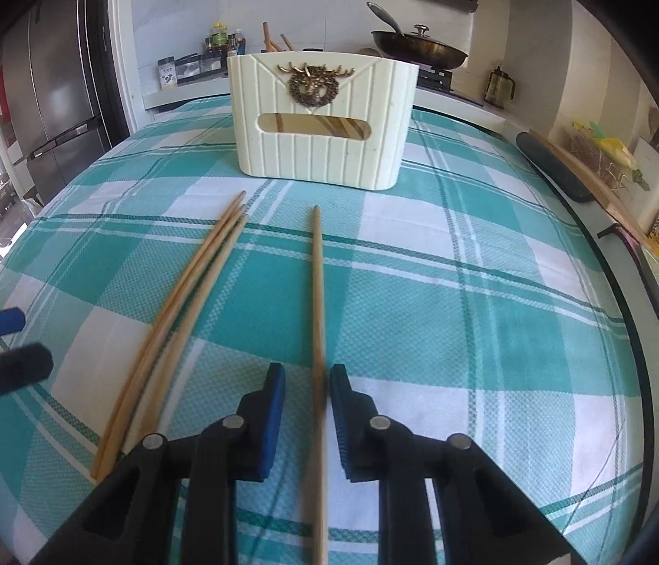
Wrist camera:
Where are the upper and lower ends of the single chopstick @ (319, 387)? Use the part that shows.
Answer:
(316, 205) and (318, 564)
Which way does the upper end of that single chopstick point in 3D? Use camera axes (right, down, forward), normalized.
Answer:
x=-0.04, y=-0.77, z=0.63
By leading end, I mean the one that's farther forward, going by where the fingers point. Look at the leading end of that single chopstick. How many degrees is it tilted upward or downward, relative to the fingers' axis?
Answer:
Upward by 40°.
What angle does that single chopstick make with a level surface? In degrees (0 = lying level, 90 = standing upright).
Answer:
0°.
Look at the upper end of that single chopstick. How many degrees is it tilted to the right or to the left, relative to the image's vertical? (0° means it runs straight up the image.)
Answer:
0°.
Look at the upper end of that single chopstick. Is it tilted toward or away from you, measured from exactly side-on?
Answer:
Away from me.
